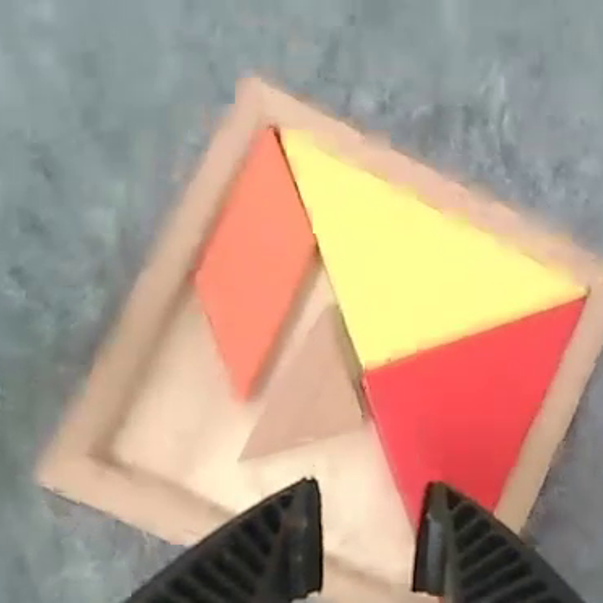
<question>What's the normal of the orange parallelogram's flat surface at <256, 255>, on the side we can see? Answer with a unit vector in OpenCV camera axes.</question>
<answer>x=0.02, y=-0.23, z=-0.97</answer>
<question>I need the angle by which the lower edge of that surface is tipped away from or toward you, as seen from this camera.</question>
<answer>Toward by 17 deg.</answer>
